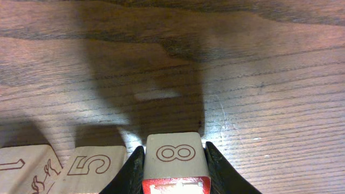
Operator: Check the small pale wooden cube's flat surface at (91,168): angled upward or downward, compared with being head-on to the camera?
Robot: up
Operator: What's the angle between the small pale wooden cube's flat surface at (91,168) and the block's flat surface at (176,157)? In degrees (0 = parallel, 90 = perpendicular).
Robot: 7 deg
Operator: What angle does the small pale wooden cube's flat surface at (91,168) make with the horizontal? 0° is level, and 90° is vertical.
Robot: 81 deg
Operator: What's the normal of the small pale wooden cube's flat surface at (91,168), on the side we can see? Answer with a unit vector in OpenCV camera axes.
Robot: [0.01, -0.82, -0.57]
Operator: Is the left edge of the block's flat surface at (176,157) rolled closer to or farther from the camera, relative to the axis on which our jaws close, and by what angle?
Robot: farther by 4 deg
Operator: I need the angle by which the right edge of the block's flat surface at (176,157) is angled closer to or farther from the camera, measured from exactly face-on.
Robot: closer by 3 deg
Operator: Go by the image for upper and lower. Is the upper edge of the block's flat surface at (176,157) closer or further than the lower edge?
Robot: further
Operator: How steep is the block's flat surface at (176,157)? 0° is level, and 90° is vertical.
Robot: 87 deg
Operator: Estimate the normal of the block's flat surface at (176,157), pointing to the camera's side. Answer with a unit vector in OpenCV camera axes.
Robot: [-0.06, -0.87, -0.50]
